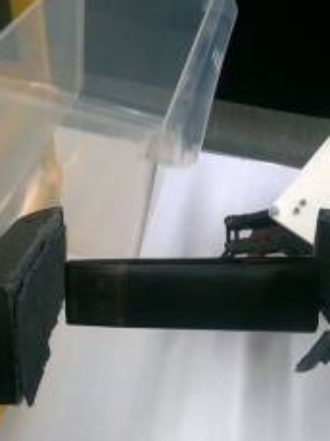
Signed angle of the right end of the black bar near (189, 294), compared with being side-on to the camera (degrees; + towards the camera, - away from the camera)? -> -4
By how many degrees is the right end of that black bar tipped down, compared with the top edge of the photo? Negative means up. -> -1
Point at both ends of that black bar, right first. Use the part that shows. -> (319, 292) and (65, 296)
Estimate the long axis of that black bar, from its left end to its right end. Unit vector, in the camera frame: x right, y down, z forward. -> [1.00, -0.02, 0.00]
